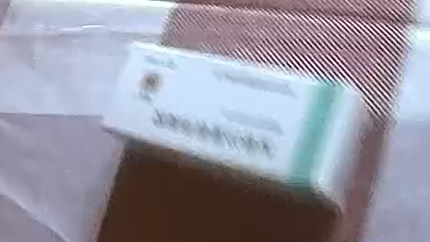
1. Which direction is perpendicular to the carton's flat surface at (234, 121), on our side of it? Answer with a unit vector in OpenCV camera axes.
(-0.37, -0.30, -0.88)
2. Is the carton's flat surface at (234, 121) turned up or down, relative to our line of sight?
Up.
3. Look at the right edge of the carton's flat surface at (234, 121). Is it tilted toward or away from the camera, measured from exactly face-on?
Toward.
